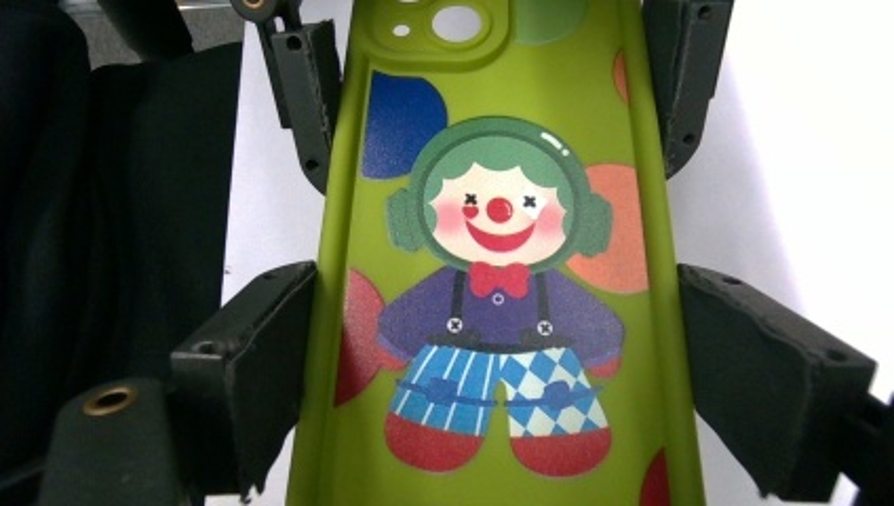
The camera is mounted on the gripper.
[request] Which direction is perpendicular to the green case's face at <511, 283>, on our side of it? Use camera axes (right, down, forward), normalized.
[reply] x=-0.01, y=-0.33, z=-0.94
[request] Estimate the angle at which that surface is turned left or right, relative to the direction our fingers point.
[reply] 1 deg left
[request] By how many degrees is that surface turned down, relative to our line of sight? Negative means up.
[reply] -16
